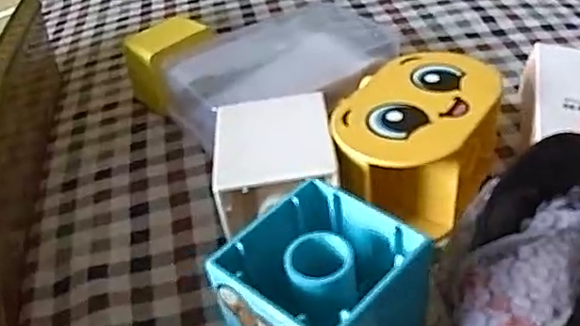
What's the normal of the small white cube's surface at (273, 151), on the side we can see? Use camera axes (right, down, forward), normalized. x=-0.12, y=-0.77, z=-0.63
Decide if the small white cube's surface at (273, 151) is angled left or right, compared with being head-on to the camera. Left.
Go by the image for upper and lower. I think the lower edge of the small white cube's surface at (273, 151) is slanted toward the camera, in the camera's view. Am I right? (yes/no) Yes.
